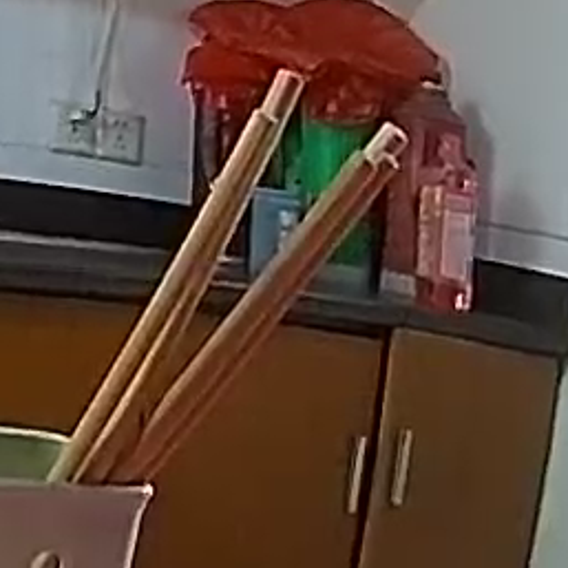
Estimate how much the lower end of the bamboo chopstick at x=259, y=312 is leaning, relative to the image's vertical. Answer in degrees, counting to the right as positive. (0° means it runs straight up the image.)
-38
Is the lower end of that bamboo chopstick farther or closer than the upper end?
farther
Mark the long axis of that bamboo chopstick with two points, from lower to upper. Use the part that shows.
x=113, y=496 and x=396, y=127
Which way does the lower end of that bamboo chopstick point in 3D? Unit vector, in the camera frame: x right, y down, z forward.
[-0.62, 0.77, 0.13]
